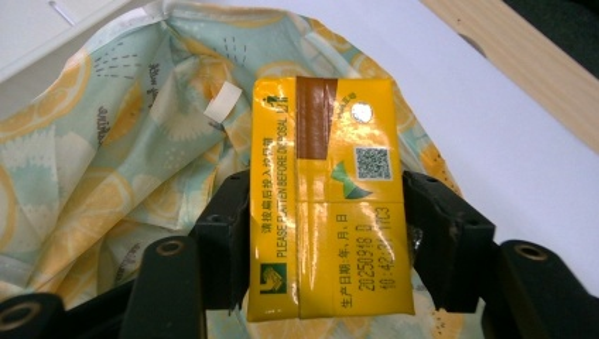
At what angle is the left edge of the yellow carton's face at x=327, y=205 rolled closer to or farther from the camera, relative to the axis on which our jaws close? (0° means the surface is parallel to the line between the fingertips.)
Closer to the camera by 2°.
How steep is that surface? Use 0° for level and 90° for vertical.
7°.
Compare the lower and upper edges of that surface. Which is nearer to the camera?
The lower edge.
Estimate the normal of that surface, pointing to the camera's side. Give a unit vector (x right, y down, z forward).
(0.04, -0.25, -0.97)
